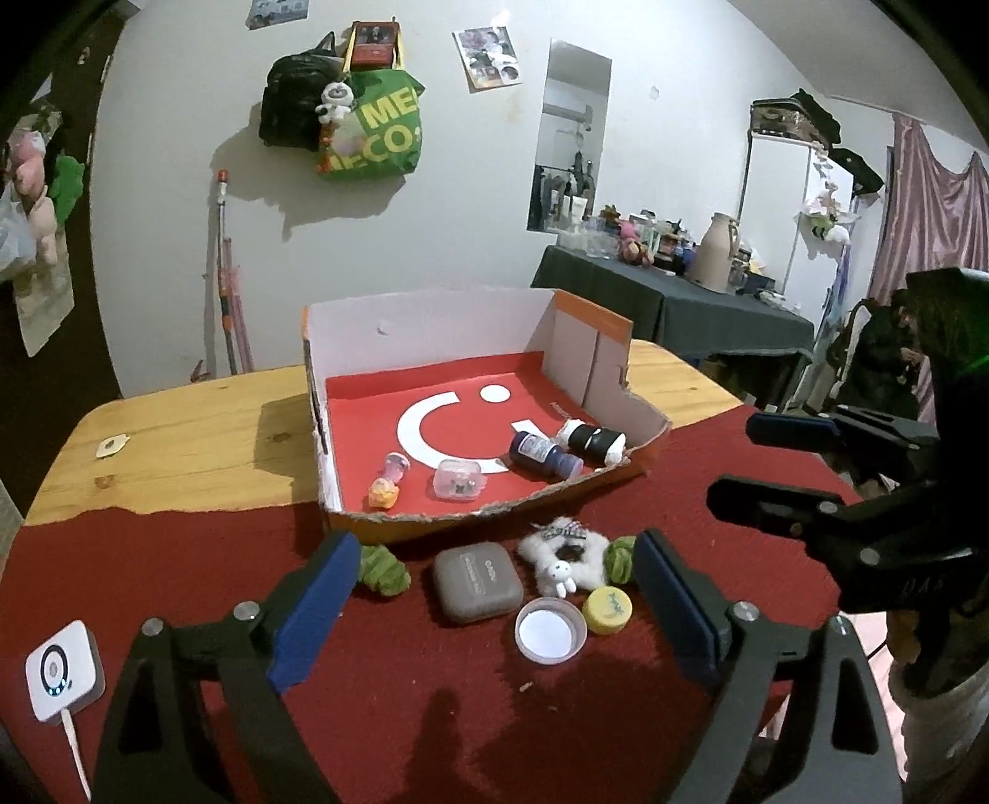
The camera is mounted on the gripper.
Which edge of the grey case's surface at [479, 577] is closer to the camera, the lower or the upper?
the lower edge
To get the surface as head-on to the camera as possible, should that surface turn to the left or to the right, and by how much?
turn it 5° to the left
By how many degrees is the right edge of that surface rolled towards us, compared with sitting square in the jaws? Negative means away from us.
-5
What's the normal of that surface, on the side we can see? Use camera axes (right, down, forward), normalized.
x=0.10, y=-0.85, z=-0.52
